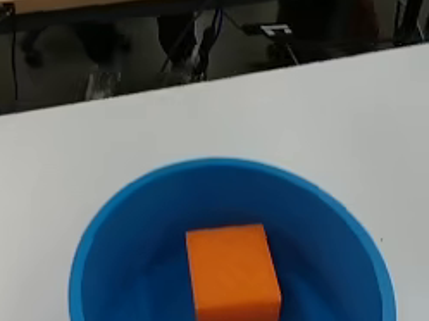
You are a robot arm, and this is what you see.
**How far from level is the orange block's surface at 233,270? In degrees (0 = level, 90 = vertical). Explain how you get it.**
Normal (right, down, forward): (0.03, -0.68, -0.73)
Up: (0.03, -0.68, -0.73)
Result: 0°

